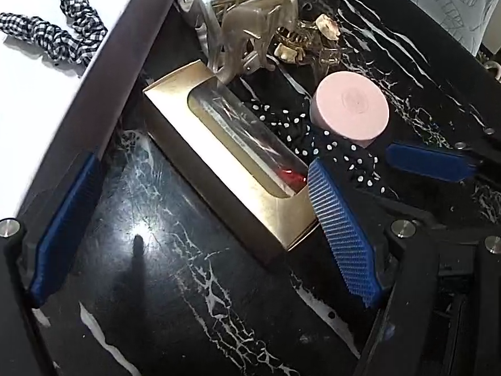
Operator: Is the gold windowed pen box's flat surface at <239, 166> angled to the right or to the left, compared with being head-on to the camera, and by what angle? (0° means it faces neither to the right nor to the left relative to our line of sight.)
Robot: Right by 15°
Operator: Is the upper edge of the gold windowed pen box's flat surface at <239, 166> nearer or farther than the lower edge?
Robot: Farther
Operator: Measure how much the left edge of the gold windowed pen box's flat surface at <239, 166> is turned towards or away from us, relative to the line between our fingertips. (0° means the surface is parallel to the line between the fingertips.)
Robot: Towards by 8°
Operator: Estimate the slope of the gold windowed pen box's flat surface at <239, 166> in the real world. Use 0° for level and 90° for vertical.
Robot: 8°
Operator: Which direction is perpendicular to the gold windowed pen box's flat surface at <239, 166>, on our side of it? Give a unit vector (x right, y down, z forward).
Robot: [0.26, -0.41, -0.87]
